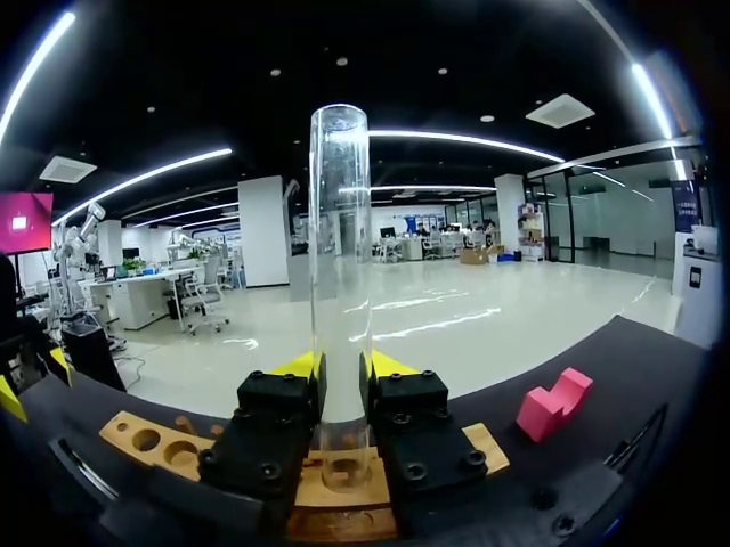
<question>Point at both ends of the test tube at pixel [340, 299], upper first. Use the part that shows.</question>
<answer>[341, 105] and [343, 490]</answer>
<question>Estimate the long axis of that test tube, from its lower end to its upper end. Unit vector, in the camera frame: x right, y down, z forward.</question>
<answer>x=-0.01, y=-1.00, z=0.02</answer>
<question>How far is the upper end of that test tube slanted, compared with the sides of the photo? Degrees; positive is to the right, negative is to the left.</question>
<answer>0</answer>
